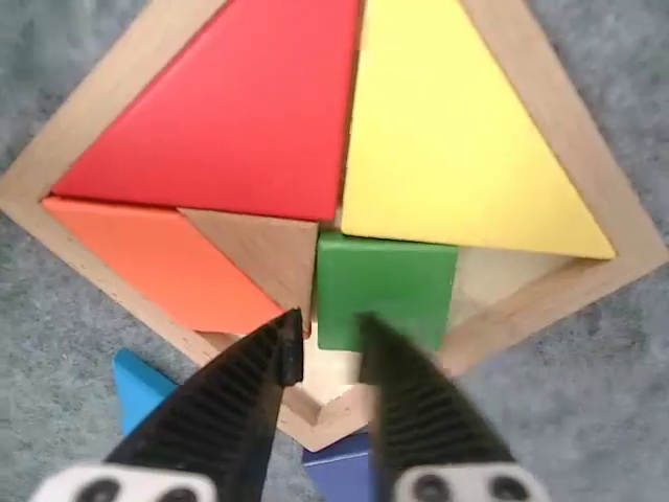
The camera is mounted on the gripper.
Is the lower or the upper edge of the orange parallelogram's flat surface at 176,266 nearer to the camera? The upper edge.
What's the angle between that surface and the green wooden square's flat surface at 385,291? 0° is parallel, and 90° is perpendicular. 5 degrees.
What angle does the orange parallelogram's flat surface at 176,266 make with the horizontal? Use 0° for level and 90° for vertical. 5 degrees.
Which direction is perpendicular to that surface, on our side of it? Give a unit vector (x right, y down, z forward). (-0.05, 0.55, -0.83)
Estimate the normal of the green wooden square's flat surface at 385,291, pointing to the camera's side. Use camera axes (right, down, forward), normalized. (0.02, 0.50, -0.86)
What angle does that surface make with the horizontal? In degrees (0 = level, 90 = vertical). 3 degrees.
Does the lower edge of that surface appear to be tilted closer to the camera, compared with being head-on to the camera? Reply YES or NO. NO
